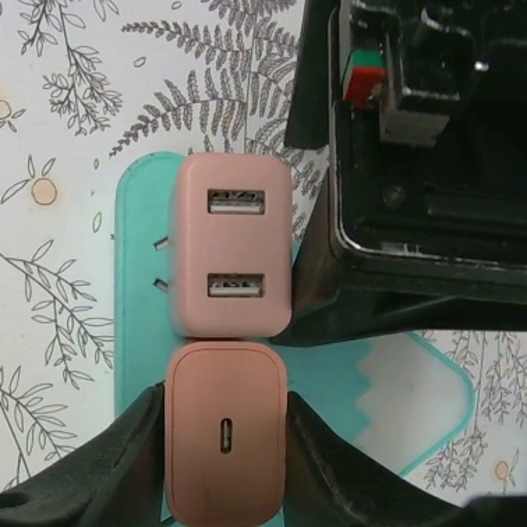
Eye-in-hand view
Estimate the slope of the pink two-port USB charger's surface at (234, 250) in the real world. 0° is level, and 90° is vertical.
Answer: 12 degrees
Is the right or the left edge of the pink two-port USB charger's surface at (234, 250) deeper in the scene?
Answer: right
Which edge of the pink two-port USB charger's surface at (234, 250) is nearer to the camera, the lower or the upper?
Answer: lower
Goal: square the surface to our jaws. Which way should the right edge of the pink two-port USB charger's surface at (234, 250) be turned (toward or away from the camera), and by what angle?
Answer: turn it toward the camera by 11 degrees
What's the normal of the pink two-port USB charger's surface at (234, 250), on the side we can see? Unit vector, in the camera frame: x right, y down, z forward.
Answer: (0.24, -0.16, -0.96)
